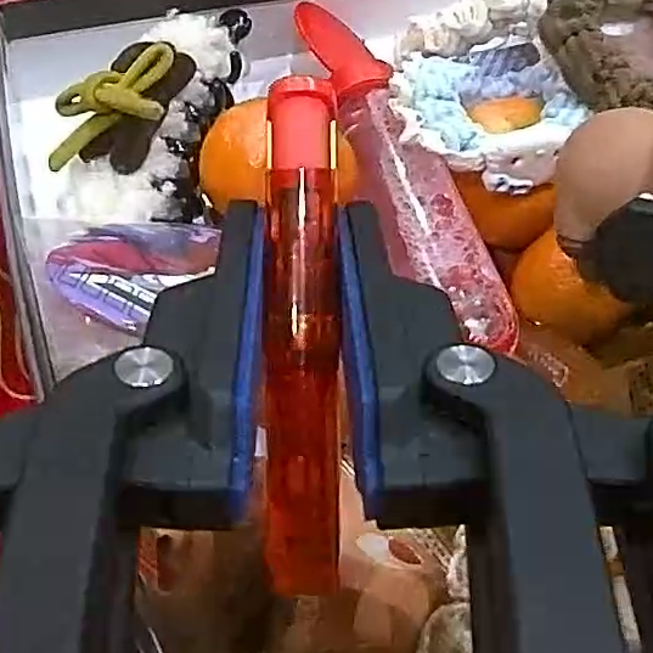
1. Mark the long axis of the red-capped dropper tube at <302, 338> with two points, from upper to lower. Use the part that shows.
<303, 77> and <301, 595>
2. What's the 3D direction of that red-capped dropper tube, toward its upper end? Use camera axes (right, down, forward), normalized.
[0.00, -1.00, -0.09]
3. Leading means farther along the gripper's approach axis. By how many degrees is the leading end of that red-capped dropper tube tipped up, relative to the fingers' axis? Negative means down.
57
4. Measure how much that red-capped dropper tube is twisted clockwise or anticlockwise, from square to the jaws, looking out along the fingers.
0°
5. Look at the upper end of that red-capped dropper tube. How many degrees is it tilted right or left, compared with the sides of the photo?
0°
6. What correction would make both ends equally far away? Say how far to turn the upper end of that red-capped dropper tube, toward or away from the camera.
turn it 7° away from the camera
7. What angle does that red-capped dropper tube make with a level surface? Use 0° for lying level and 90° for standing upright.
32°
